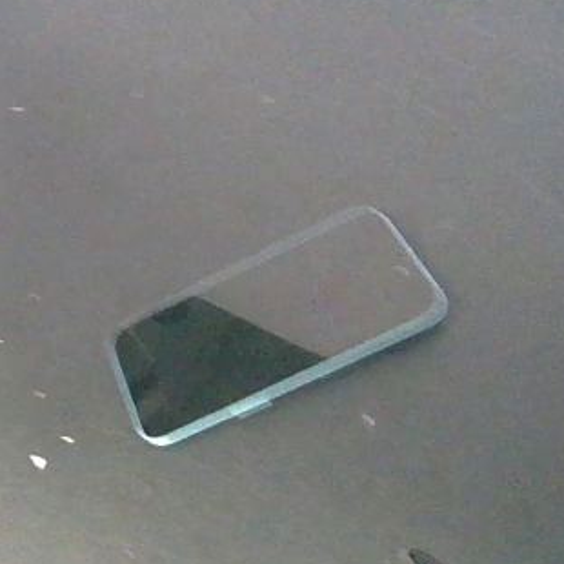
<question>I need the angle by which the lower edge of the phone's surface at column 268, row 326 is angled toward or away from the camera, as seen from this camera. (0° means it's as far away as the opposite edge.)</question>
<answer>30 deg toward the camera</answer>
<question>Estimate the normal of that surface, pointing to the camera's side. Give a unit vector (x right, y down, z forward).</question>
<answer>x=-0.16, y=-0.54, z=-0.83</answer>
